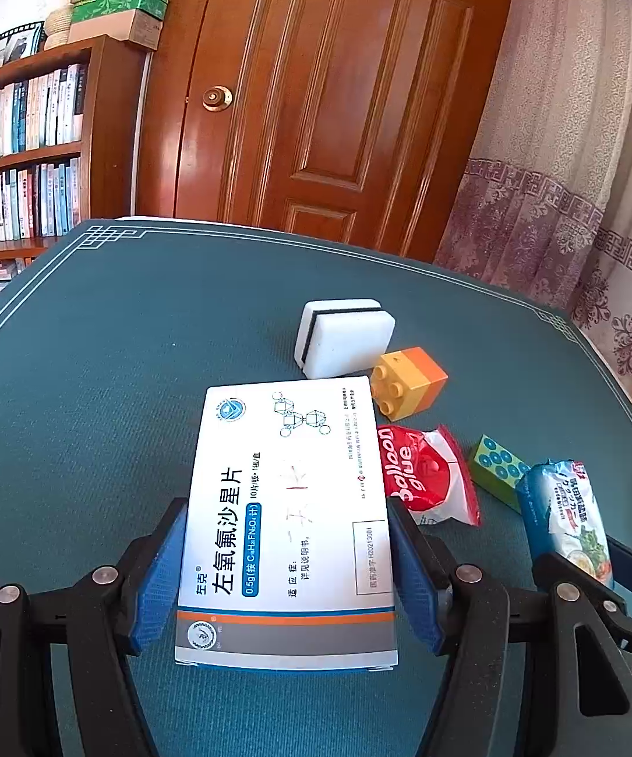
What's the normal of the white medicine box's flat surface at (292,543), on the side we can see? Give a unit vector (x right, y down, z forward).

[-0.04, -0.64, -0.76]

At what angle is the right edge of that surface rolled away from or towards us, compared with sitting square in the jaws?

6° towards.

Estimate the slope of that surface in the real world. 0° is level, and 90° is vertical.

17°.

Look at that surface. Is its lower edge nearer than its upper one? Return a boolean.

True

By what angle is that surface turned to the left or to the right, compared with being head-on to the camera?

5° left.

